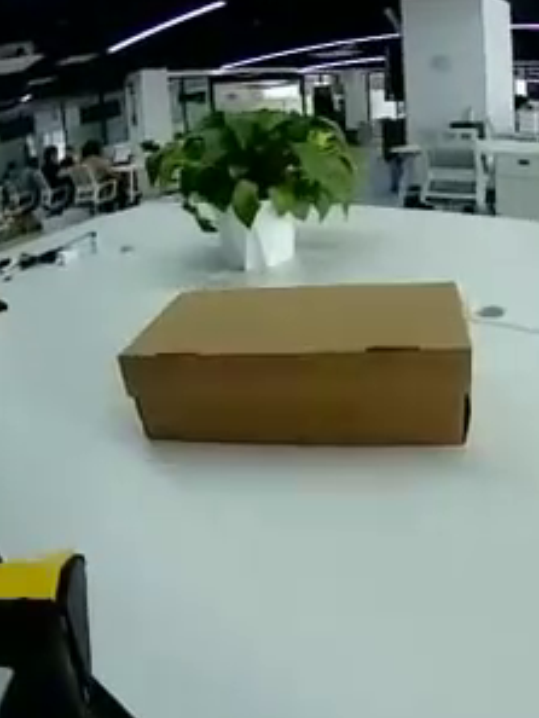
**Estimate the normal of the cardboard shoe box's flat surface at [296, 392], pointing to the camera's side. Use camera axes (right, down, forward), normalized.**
(-0.24, 0.49, -0.84)

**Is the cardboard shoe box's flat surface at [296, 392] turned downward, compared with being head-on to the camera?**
Yes.

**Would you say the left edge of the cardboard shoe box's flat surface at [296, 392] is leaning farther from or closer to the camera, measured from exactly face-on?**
Farther.

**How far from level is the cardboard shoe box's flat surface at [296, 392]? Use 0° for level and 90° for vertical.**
89°.

